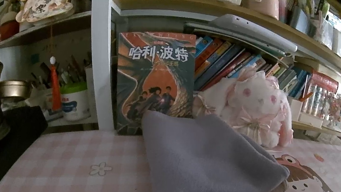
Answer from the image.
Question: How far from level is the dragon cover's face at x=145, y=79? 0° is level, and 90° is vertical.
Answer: 76 degrees

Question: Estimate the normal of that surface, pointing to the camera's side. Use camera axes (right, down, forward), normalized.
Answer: x=-0.01, y=0.00, z=-1.00

